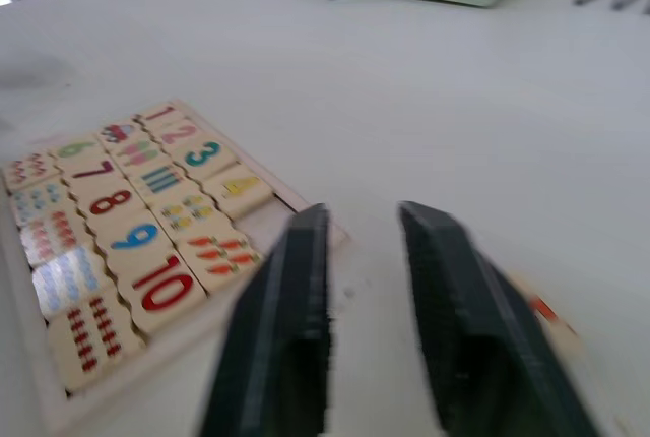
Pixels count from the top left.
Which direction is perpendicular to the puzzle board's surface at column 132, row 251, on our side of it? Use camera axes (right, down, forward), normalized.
(-0.07, -0.71, -0.70)
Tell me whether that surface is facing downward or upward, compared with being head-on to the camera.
upward
